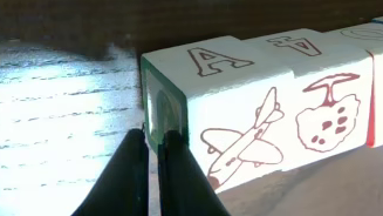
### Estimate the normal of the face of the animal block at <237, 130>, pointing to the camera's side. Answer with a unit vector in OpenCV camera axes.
[0.44, 0.42, -0.80]

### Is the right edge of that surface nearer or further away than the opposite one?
further away

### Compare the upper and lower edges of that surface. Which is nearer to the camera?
upper

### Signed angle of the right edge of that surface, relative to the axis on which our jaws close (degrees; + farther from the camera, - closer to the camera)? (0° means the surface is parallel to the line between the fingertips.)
21

